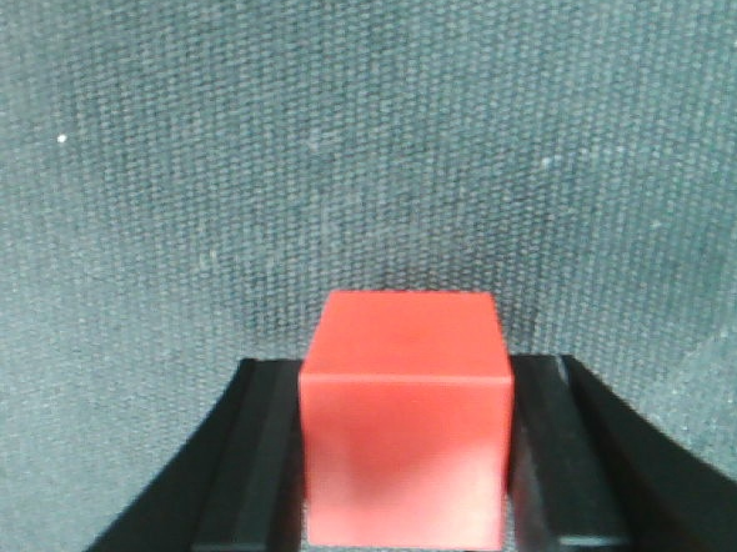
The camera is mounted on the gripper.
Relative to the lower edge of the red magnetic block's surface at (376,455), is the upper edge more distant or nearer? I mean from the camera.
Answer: nearer
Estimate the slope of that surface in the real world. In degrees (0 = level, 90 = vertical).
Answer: 3 deg
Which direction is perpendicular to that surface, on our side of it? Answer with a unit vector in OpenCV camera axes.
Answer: [-0.09, 0.44, -0.89]
